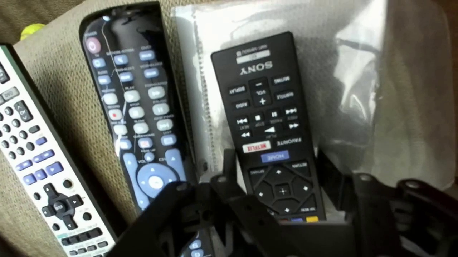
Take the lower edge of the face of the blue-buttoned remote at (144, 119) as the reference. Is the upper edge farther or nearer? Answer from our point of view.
Nearer.
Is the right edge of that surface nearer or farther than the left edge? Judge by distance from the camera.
Nearer.
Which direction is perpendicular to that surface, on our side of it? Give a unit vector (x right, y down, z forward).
[-0.10, 0.32, -0.94]
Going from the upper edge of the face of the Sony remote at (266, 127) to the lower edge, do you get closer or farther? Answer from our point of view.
Farther.
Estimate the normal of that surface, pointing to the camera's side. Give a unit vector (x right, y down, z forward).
[-0.15, 0.28, -0.95]
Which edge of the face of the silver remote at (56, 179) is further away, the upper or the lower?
Lower.
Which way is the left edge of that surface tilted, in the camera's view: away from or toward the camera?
Away.
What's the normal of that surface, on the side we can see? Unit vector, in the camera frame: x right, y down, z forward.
[-0.15, 0.24, -0.96]
